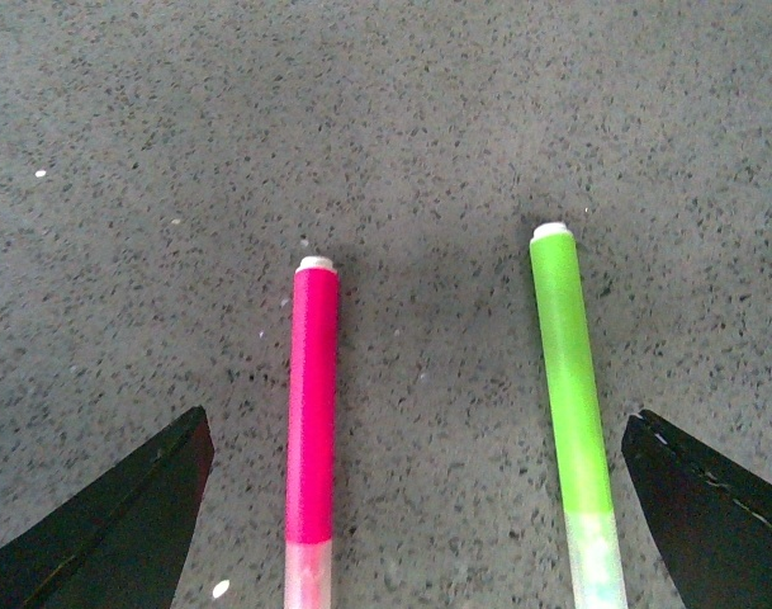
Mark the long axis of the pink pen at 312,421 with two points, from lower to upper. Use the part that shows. 306,608 and 318,256
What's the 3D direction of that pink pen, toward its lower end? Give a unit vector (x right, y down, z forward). x=0.00, y=0.97, z=-0.25
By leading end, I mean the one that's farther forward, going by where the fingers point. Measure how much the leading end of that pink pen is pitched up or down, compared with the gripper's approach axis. Up by 46 degrees
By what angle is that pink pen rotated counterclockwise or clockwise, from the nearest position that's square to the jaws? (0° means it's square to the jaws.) 0 degrees
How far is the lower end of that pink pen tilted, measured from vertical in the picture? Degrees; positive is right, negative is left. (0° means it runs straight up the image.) -2
